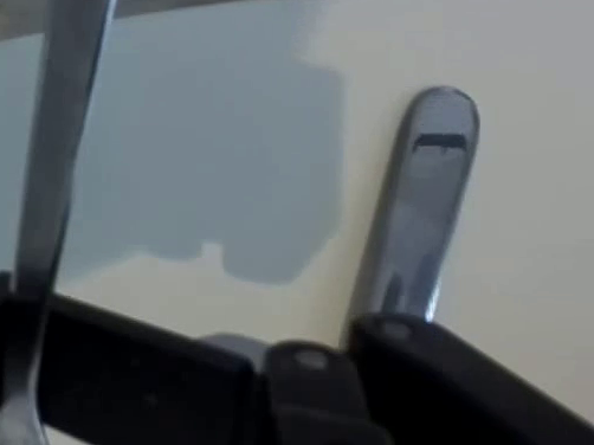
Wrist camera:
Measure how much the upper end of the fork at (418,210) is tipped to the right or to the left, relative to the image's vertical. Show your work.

Ends: upper (452,87); lower (386,328)
Result: 15° right

